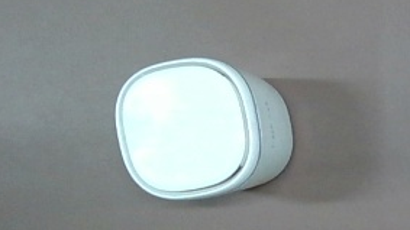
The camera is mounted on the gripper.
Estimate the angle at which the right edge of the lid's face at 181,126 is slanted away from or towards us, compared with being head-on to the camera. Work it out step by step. Normal (right, down, forward): x=-0.47, y=-0.02, z=-0.88
Result: Towards by 30 degrees.
